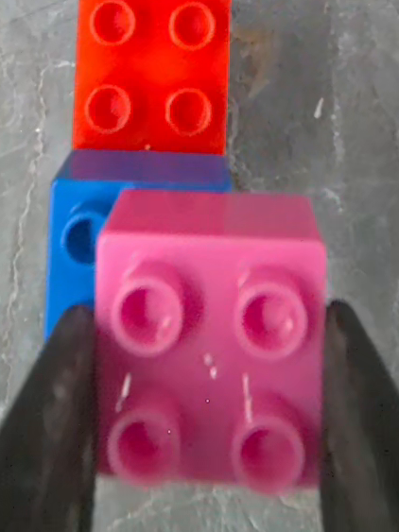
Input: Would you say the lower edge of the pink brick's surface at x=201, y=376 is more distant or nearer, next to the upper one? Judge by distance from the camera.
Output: more distant
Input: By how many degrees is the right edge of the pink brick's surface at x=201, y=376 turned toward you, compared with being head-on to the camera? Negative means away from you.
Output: 1
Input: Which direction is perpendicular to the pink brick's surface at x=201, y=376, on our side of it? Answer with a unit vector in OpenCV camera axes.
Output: x=-0.02, y=0.30, z=-0.95
